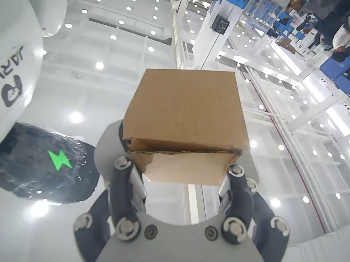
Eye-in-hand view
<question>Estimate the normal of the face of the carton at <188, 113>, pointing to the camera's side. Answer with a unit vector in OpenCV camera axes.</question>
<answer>x=-0.02, y=-0.59, z=-0.81</answer>
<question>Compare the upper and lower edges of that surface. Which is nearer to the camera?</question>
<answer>The lower edge</answer>
